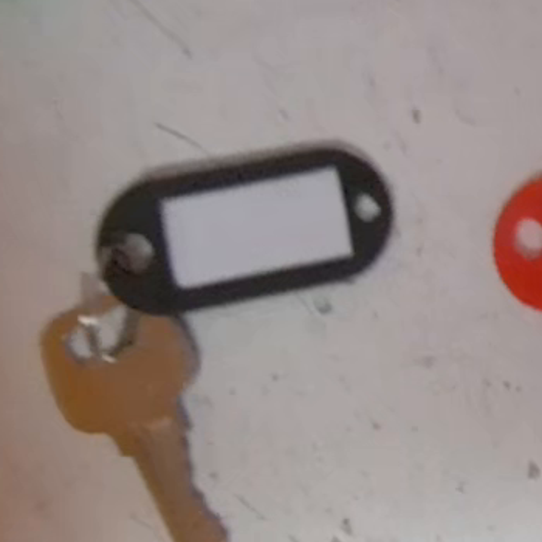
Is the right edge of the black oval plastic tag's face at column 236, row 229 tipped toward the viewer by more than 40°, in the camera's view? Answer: nope
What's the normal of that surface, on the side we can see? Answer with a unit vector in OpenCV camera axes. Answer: (-0.39, -0.03, -0.92)
